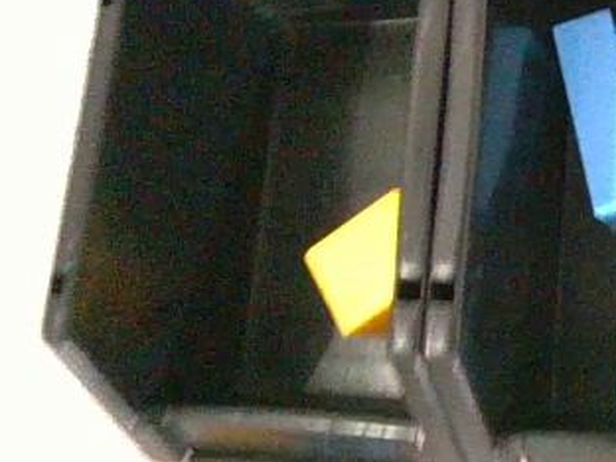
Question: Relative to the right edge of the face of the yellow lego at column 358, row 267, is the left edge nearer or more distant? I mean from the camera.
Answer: More distant.

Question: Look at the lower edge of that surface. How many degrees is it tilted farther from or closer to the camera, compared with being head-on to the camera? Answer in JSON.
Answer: {"direction": "closer", "degrees": 12}

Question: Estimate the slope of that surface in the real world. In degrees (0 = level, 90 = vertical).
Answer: 2°.

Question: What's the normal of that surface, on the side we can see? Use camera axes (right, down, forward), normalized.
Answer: (-0.58, -0.22, -0.79)

